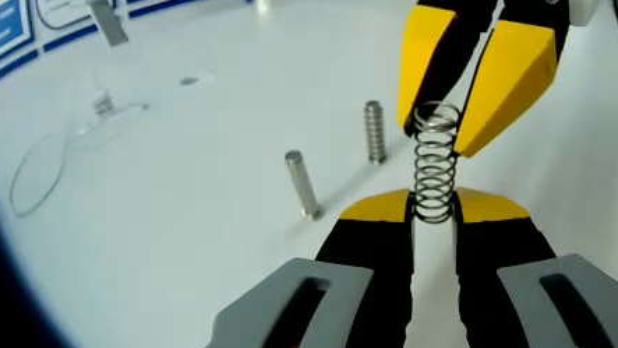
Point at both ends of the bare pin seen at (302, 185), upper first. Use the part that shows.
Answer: (291, 150) and (315, 218)
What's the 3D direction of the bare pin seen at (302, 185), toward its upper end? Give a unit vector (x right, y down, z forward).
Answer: (-0.20, -0.72, -0.66)
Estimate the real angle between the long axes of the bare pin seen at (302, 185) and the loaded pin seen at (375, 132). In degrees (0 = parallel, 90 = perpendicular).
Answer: 1 degree
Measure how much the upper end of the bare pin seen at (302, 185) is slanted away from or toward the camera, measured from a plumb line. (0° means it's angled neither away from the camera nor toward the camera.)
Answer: 0 degrees
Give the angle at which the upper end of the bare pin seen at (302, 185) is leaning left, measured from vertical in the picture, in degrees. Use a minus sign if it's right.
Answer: 19
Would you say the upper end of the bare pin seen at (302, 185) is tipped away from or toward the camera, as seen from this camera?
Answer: toward
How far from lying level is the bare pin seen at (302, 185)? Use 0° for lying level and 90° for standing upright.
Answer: 89 degrees
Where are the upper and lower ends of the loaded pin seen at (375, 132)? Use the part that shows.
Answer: (372, 101) and (378, 164)
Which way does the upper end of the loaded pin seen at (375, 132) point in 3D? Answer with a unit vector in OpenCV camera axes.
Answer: (-0.19, -0.72, -0.67)
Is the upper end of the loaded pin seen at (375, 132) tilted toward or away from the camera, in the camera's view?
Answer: toward
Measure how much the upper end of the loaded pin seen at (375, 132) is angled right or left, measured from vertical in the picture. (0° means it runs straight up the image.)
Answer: left by 5 degrees
